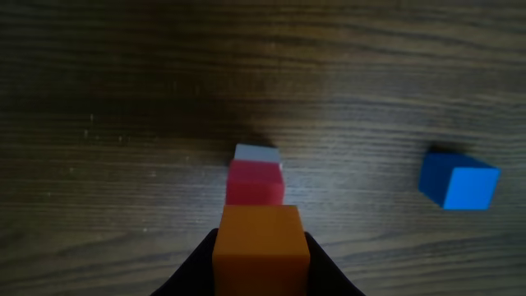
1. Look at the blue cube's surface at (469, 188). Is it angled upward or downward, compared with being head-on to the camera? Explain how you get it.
Normal (right, down, forward): [0.03, 0.26, -0.96]
Result: downward
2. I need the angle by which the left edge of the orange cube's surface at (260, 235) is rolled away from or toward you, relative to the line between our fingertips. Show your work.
Normal (right, down, forward): [0.03, -0.93, -0.36]
Line between the fingertips: [1.00, 0.01, -0.04]
Result: toward me by 2°
